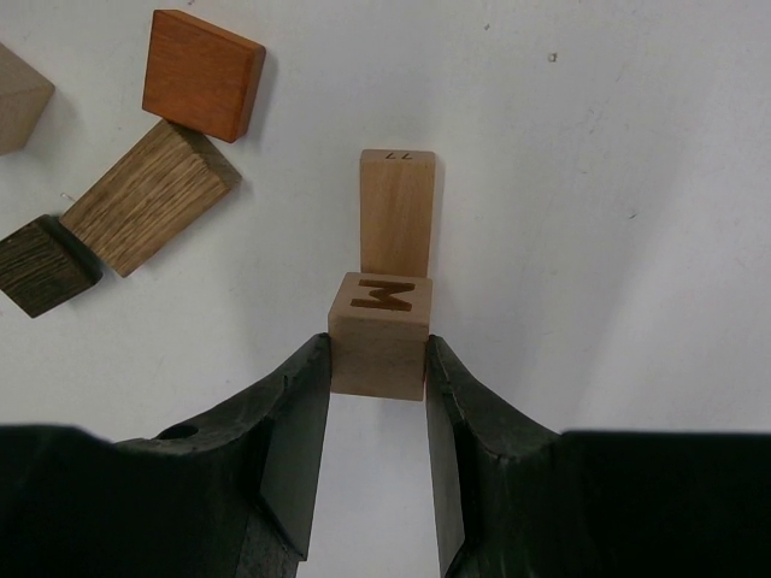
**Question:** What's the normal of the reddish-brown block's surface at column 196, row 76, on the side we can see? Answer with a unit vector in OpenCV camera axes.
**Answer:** [-0.04, 0.49, -0.87]

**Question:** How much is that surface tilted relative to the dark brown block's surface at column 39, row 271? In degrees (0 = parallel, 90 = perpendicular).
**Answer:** 1 deg.

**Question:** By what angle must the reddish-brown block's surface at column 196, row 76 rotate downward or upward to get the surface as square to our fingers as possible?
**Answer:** Turn it down by 21 deg.

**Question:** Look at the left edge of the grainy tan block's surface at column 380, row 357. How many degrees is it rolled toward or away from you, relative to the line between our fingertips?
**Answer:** Away by 5 deg.

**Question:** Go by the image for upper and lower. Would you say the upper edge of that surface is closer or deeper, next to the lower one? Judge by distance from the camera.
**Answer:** Closer.

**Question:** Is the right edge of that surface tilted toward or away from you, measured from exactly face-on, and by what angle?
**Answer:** Toward by 9 deg.

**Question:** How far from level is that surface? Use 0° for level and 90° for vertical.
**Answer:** 3 deg.

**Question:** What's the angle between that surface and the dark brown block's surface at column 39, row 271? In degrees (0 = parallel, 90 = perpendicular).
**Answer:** 5 deg.

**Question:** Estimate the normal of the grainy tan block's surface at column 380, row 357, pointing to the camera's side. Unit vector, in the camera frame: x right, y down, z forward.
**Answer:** [-0.11, 0.50, -0.86]

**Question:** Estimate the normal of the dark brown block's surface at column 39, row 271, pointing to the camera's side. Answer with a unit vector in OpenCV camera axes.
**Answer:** [-0.03, 0.51, -0.86]

